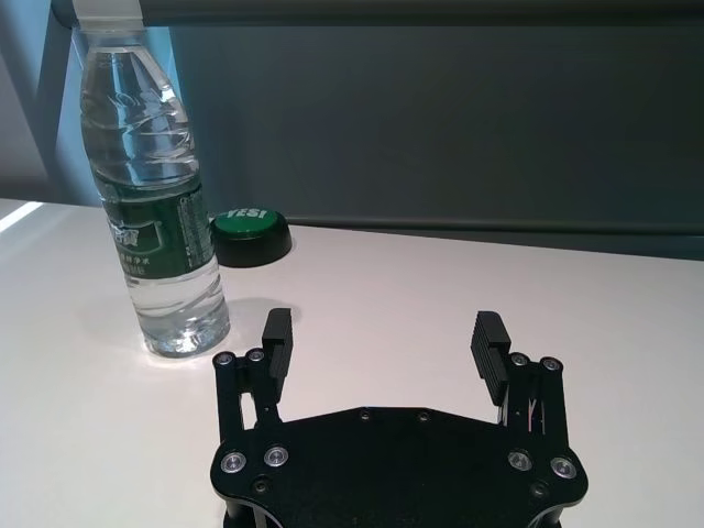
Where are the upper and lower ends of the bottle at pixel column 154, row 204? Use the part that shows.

column 111, row 30 and column 192, row 354

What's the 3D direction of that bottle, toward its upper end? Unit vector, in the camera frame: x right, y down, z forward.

x=-0.03, y=-0.89, z=-0.45

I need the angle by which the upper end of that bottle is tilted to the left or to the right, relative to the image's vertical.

14 degrees left

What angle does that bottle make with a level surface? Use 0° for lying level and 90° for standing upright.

87 degrees

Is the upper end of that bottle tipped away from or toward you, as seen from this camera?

toward

